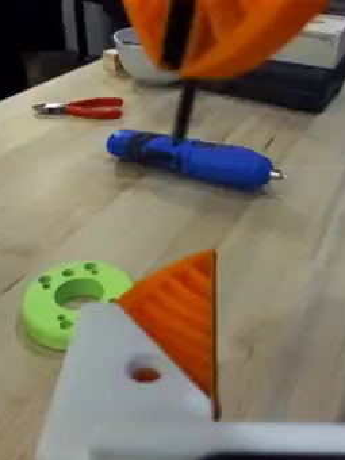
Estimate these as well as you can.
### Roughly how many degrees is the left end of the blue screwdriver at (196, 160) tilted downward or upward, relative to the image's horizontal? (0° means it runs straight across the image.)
12° up

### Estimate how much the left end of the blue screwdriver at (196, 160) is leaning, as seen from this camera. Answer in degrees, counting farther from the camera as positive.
22

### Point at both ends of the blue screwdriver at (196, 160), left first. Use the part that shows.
(107, 140) and (284, 179)

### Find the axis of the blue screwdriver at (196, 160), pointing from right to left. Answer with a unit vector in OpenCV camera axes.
[-0.89, -0.24, 0.38]

